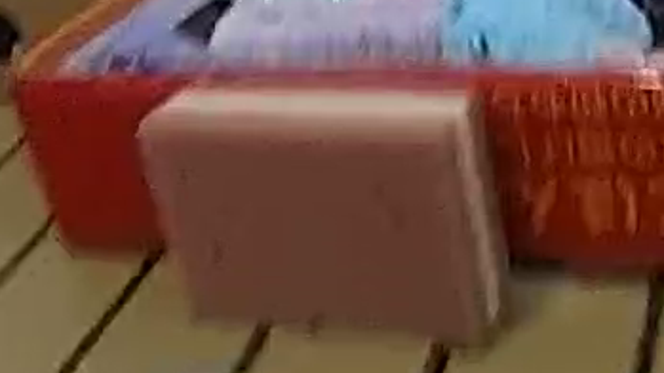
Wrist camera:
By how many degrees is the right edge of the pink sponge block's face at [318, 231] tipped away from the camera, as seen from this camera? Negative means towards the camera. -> -24
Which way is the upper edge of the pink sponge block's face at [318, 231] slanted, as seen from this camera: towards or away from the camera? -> towards
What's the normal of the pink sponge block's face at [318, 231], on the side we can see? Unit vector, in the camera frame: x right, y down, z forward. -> [-0.35, 0.45, -0.82]
